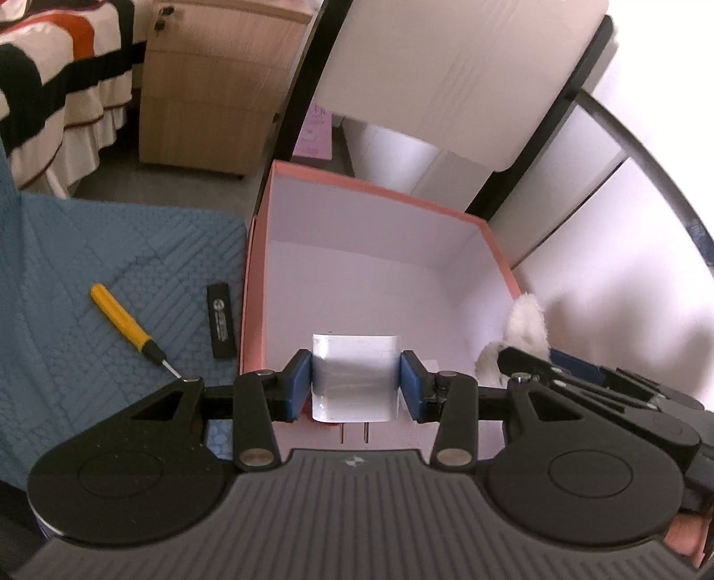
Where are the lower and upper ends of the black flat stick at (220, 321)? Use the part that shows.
(226, 359) and (216, 282)
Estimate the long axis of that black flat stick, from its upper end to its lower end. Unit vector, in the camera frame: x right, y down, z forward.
[0.29, 0.86, -0.42]
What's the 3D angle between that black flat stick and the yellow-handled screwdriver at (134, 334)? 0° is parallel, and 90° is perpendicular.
42°
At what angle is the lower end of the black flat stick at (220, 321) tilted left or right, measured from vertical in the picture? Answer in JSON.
{"direction": "right", "degrees": 8}
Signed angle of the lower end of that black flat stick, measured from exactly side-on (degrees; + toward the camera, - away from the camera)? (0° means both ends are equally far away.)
25
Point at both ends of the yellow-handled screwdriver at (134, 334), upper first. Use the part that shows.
(92, 285) and (180, 378)
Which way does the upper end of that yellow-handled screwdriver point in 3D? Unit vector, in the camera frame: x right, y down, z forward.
[-0.80, -0.60, -0.01]
